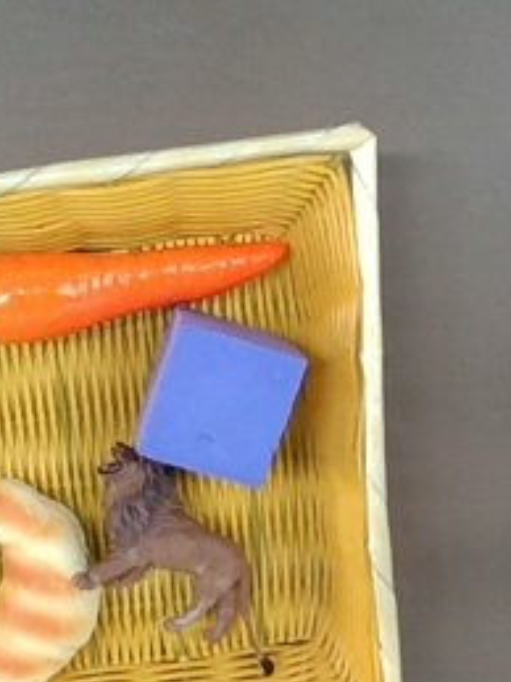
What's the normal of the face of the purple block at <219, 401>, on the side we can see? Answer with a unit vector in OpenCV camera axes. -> [0.05, 0.13, -0.99]
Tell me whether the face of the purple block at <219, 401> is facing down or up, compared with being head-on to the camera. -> Down.
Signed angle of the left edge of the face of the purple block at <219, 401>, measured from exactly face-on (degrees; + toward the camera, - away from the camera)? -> 1
